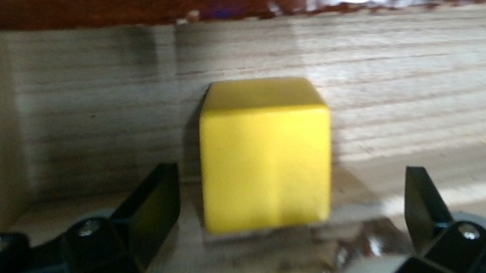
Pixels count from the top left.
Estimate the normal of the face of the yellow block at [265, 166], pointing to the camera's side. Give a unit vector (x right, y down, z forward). [0.03, 0.33, -0.94]
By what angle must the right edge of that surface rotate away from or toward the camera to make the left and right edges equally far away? Turn it 5 degrees toward the camera.
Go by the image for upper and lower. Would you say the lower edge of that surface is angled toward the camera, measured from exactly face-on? No.
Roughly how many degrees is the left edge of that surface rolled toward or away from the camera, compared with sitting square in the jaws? 12 degrees toward the camera.
